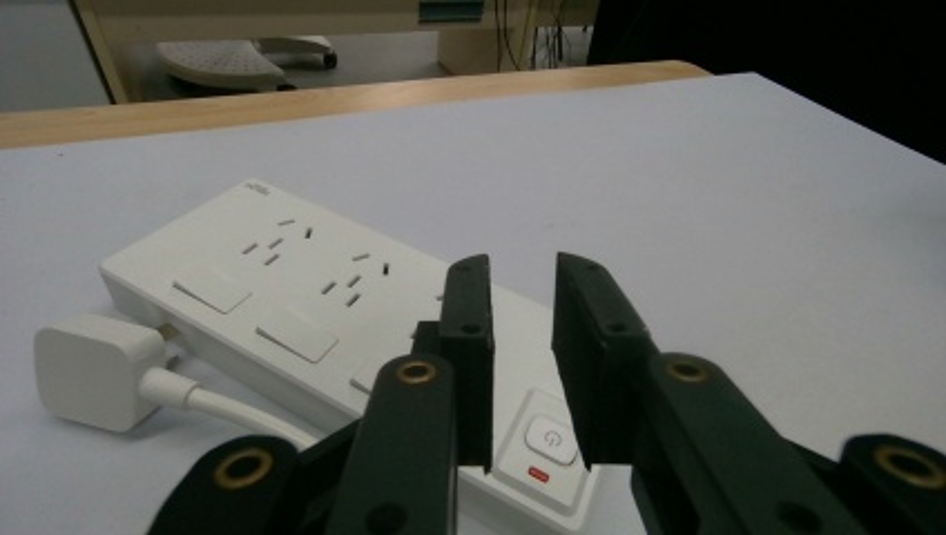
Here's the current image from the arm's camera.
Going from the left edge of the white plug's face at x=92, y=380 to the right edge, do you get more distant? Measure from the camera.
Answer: no
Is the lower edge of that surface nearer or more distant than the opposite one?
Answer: more distant
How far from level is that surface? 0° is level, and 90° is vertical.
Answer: 67°
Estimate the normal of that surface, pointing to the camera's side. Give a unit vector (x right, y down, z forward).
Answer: (-0.10, 0.31, -0.95)
